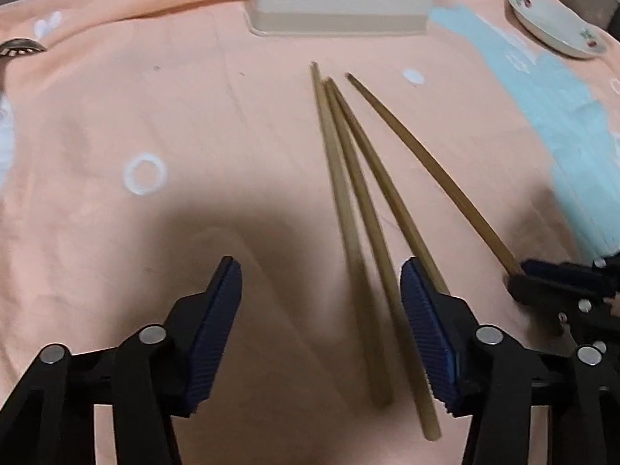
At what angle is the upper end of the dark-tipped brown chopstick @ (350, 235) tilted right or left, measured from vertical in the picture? 11 degrees left
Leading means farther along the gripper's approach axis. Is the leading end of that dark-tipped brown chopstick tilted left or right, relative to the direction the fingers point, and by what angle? 9 degrees left
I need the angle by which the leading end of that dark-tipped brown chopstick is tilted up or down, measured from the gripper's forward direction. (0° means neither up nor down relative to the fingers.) 36 degrees up
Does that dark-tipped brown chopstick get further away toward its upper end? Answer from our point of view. yes
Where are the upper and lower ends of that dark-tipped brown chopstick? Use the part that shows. (314, 62) and (382, 407)
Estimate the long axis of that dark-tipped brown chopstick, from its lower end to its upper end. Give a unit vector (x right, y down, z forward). [-0.11, -0.87, 0.49]
